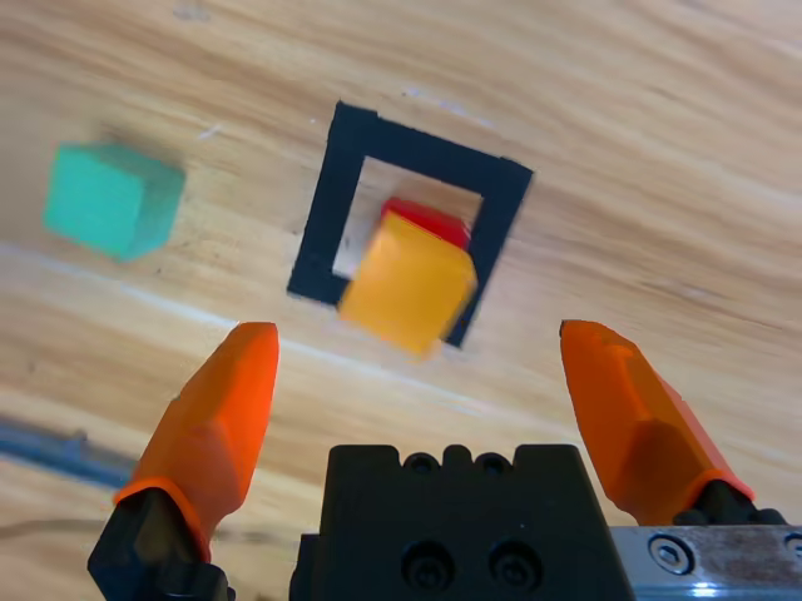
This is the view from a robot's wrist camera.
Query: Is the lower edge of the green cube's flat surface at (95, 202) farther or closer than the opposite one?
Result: farther
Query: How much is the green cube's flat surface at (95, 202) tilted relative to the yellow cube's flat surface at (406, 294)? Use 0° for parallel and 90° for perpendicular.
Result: 2°
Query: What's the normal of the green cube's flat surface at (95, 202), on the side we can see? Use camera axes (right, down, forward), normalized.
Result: x=-0.03, y=0.30, z=-0.95
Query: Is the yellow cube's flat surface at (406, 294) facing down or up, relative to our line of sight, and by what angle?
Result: 18° down
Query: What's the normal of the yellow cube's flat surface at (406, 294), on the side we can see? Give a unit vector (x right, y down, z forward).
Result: x=-0.07, y=0.32, z=-0.95
